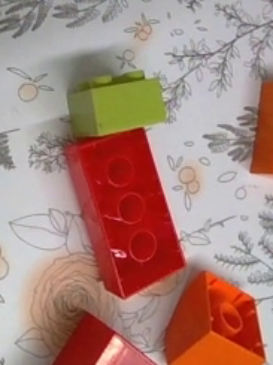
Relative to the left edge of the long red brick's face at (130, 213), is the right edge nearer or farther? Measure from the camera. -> farther
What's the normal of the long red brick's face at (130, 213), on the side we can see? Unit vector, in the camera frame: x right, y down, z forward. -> (0.40, 0.06, -0.91)
